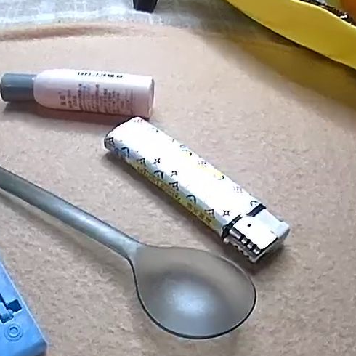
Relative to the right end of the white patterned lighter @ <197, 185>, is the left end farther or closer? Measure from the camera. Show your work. Ends: left <112, 125>; right <276, 251>
Axis, right to left (right, down, forward): (-0.73, -0.55, 0.41)
Result: farther
